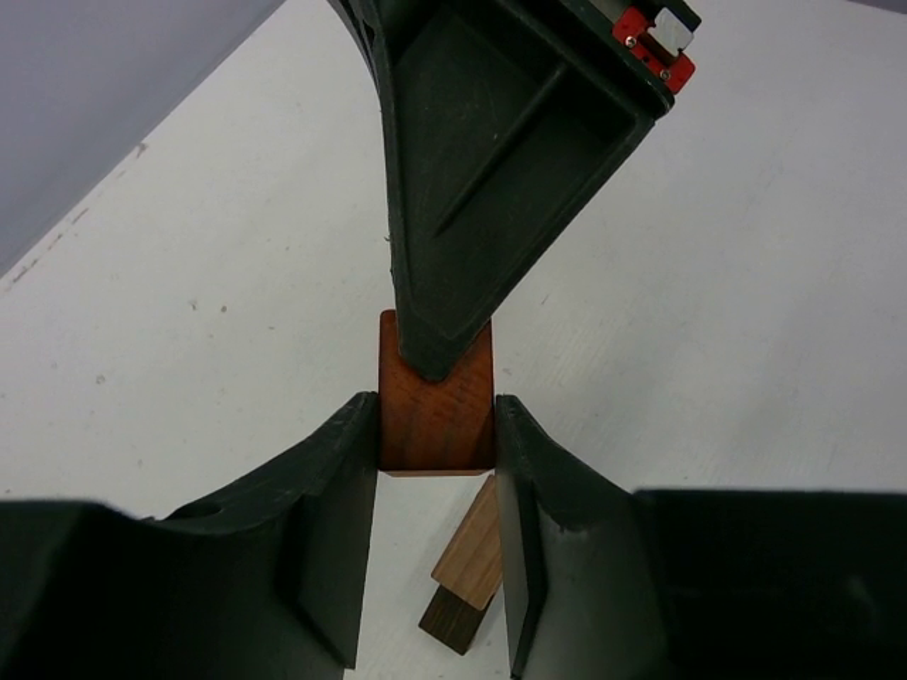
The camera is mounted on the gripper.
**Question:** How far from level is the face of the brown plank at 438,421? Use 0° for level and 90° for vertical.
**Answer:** 17°.

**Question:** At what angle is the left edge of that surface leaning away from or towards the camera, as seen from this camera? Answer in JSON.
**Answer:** {"direction": "none", "degrees": 0}

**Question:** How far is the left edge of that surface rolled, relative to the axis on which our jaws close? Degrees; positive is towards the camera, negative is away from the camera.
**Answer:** 2

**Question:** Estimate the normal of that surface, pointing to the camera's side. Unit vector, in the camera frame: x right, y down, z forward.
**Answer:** (0.03, -0.21, -0.98)

